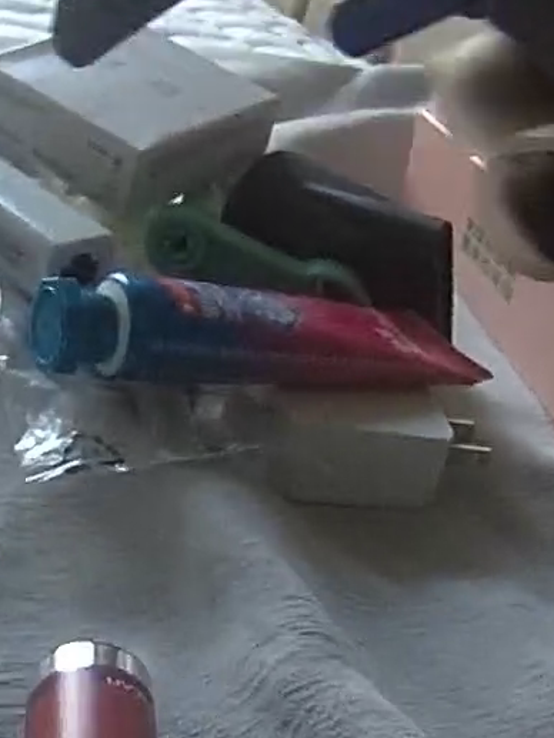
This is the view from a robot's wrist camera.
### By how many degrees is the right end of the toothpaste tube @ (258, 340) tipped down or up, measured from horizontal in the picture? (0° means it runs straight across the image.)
Down by 6°

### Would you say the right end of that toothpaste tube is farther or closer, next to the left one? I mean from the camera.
Farther

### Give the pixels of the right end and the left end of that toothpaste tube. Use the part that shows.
(486, 368) and (27, 319)

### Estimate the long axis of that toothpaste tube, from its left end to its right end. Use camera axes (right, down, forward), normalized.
x=0.82, y=0.07, z=0.57

